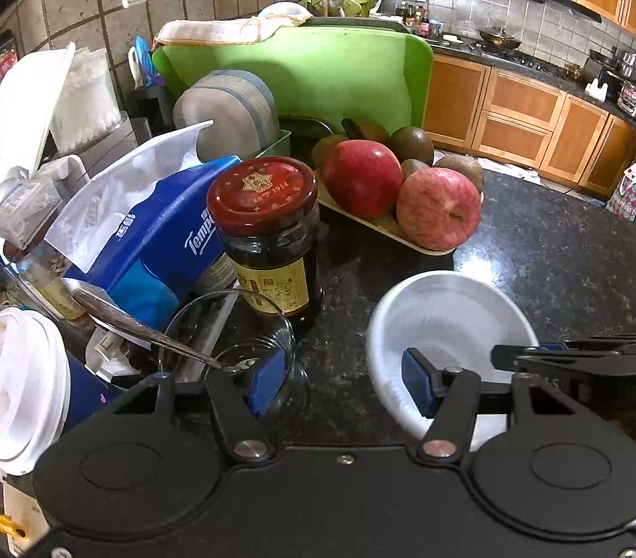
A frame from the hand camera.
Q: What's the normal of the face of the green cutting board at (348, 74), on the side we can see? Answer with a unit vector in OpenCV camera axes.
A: [-0.26, 0.92, -0.31]
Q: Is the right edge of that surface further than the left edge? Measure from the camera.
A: no
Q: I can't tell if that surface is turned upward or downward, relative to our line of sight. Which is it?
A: down
